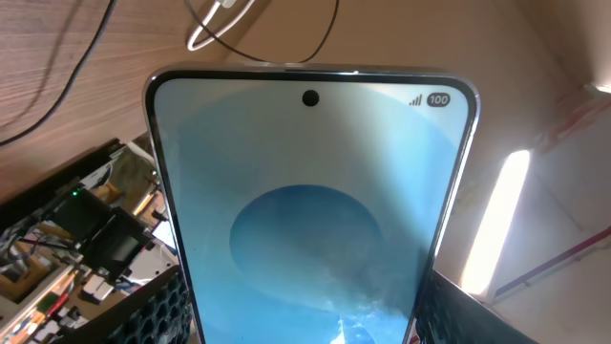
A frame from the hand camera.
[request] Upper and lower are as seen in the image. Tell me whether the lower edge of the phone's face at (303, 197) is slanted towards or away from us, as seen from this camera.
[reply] Away
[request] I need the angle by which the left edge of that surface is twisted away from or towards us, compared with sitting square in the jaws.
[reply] Away by 1 degree
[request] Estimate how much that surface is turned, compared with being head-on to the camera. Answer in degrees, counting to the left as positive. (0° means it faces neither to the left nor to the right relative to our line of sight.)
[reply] 1
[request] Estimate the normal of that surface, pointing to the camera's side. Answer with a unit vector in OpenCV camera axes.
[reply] [-0.02, 0.41, -0.91]
